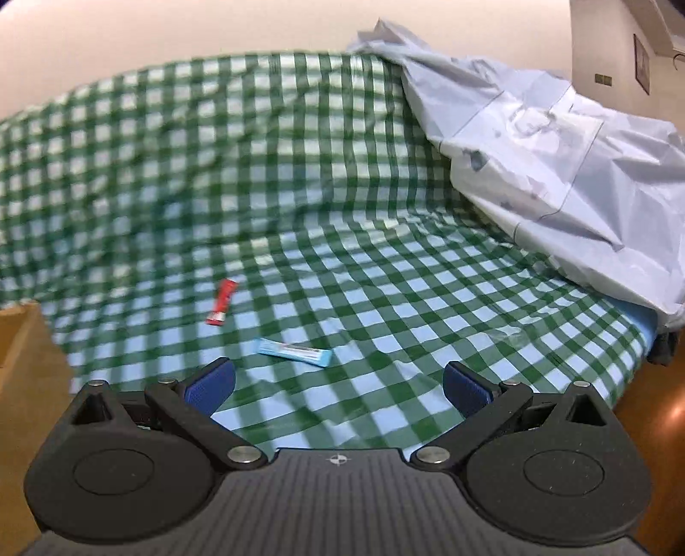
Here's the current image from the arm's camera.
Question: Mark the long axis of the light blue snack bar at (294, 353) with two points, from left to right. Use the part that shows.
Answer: (257, 344) and (331, 361)

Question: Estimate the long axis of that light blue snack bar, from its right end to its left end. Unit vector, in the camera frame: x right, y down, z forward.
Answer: [-0.94, -0.11, 0.31]

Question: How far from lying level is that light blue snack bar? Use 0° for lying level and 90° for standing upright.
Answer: 5 degrees

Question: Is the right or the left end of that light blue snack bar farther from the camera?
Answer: The left end

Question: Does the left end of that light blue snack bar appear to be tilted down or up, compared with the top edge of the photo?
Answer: Up

